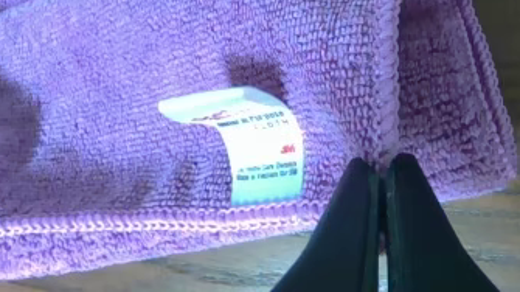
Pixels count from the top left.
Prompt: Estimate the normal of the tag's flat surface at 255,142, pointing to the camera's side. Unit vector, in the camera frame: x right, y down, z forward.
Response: x=-0.57, y=0.31, z=-0.76

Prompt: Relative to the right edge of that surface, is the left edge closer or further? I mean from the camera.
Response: Further

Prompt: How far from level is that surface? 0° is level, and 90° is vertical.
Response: 18 deg

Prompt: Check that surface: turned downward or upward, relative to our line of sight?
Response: Down

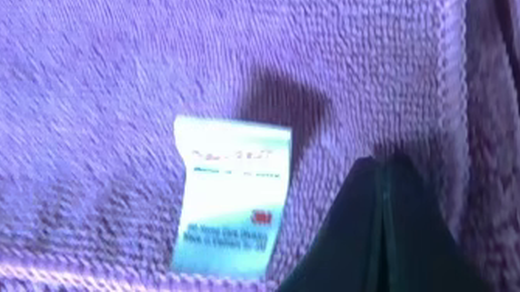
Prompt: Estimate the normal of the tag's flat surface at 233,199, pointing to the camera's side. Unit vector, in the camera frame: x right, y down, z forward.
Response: x=-0.41, y=0.00, z=-0.91

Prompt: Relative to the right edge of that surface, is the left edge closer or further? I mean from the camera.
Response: Further

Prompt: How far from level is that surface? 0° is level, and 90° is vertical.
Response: 2 deg

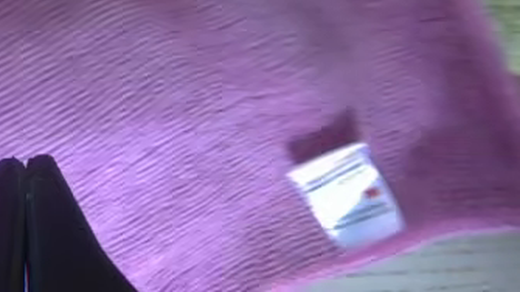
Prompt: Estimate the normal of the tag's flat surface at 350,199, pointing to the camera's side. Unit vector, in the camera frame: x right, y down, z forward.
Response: x=0.57, y=0.42, z=-0.71

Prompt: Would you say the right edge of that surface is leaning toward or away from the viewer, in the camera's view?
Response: Away

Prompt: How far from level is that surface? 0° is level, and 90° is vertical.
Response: 1 deg

